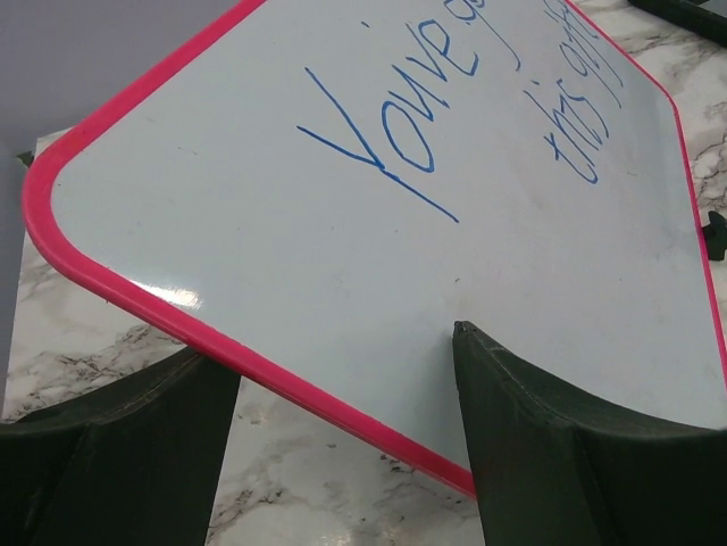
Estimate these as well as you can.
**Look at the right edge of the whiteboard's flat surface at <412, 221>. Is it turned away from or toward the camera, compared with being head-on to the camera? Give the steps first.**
Normal (right, down, forward): [0.51, -0.38, -0.77]
Result: Away

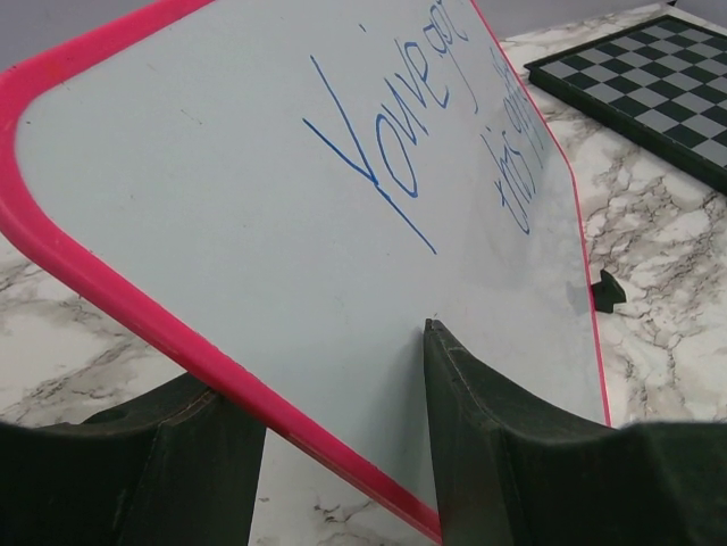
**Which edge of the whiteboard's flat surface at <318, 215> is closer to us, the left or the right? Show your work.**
Normal (right, down, forward): [0.74, -0.31, -0.60]
Result: Left

